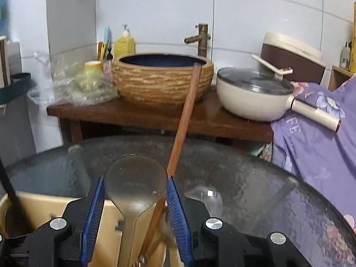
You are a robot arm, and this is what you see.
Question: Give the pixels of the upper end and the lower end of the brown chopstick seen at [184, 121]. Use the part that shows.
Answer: [198, 65] and [168, 177]

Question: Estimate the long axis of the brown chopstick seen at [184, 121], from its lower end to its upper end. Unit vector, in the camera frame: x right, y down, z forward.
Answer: [0.27, -0.96, 0.01]

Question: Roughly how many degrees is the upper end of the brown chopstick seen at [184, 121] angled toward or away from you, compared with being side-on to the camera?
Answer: Away from me by 4°.

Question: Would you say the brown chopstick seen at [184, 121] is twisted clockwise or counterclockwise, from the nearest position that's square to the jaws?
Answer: Clockwise.

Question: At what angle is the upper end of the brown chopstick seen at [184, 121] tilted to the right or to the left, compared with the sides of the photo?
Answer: To the right by 15°.

